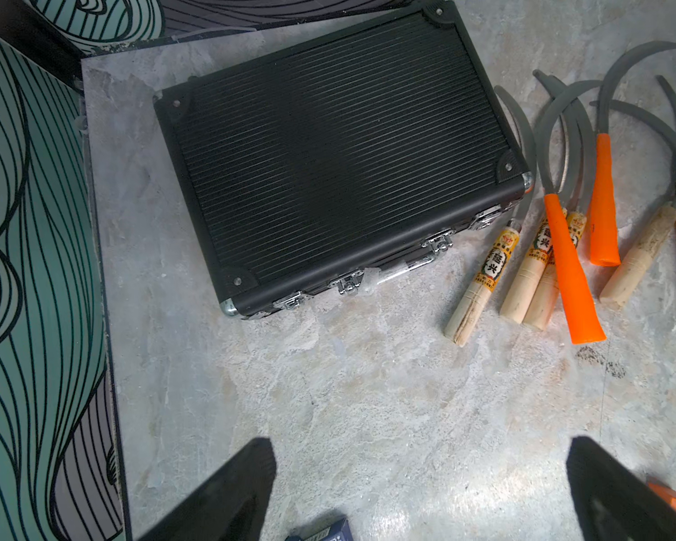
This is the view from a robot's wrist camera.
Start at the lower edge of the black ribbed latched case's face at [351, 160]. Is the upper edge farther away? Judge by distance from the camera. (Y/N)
Y
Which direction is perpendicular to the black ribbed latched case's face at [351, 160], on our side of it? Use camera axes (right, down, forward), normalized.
[-0.20, -0.15, -0.97]
